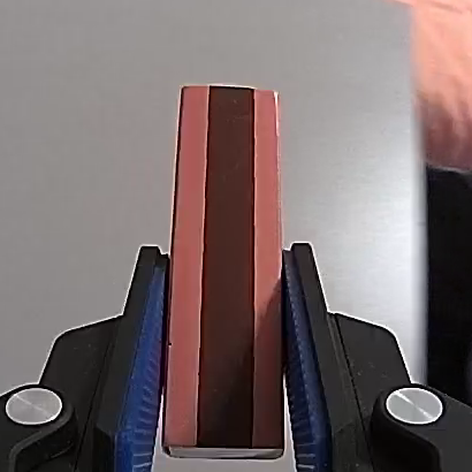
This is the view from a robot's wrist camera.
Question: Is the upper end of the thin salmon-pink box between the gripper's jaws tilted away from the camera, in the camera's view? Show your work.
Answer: Ends: upper (233,87); lower (219,459)
Axis, lower to upper (right, down, forward): [0.03, -0.92, 0.38]
Result: yes

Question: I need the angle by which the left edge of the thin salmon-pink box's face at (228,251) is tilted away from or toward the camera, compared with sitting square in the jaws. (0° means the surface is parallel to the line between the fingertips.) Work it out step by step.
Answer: Normal (right, down, forward): [0.04, -0.38, -0.92]
Line between the fingertips: [1.00, 0.00, 0.03]
Result: 1° toward the camera

